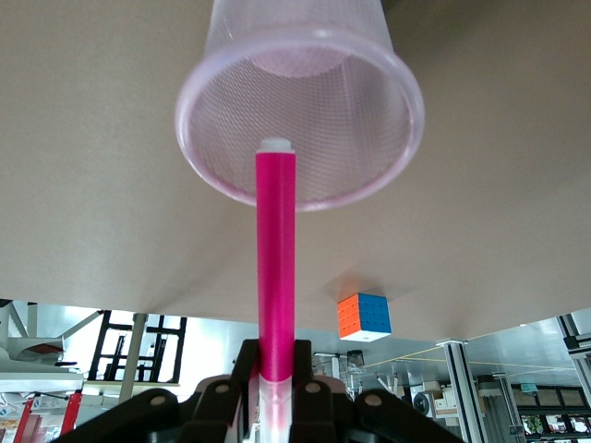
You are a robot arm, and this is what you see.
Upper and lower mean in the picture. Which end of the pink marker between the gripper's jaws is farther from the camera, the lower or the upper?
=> lower
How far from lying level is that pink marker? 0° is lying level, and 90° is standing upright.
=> 45 degrees
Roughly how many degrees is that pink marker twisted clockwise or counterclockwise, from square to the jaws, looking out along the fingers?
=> CW by 2 degrees
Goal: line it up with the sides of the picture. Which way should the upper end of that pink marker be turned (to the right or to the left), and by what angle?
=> 0 degrees
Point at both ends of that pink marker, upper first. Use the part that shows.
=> (276,138) and (275,442)
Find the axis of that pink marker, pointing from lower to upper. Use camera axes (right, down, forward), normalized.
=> [0.02, -0.97, -0.25]
